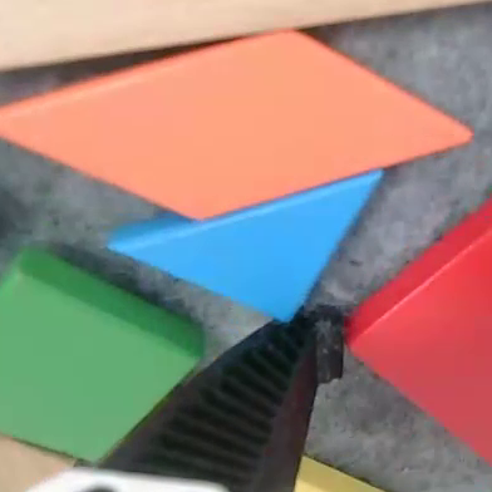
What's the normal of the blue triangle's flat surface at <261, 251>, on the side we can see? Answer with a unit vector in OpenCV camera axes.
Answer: [-0.02, 0.51, -0.86]
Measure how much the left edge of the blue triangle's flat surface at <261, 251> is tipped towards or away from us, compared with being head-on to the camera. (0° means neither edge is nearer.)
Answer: 0 deg
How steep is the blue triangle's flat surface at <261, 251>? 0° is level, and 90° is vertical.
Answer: 4 deg
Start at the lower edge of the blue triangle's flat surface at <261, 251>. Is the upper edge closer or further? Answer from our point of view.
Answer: closer
